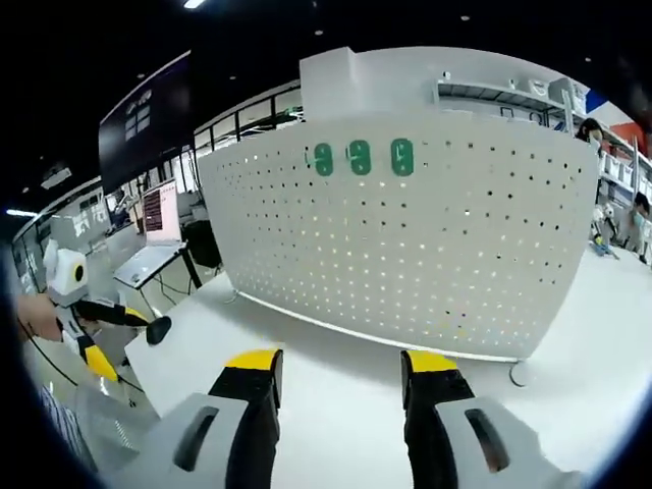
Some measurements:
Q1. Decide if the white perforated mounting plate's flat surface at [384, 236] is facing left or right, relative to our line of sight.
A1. Left

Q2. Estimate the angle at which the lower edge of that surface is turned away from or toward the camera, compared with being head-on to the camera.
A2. 23° away

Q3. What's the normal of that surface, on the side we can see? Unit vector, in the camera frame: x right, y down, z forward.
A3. (-0.49, 0.41, -0.77)

